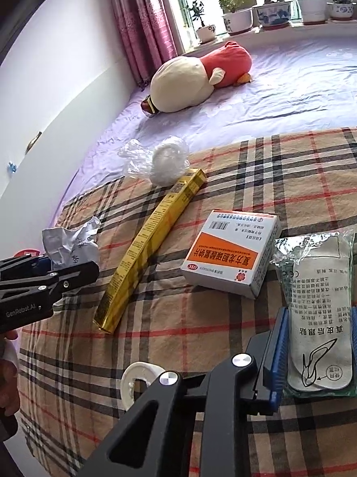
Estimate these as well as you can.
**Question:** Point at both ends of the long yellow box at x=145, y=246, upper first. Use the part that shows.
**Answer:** x=200, y=168 and x=103, y=332

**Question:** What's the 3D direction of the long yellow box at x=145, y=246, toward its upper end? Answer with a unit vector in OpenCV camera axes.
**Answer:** x=0.52, y=-0.80, z=0.29

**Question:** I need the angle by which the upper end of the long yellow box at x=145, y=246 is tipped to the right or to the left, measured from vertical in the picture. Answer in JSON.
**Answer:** {"direction": "right", "degrees": 31}

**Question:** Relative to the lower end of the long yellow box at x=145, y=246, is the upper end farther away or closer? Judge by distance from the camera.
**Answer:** Farther away

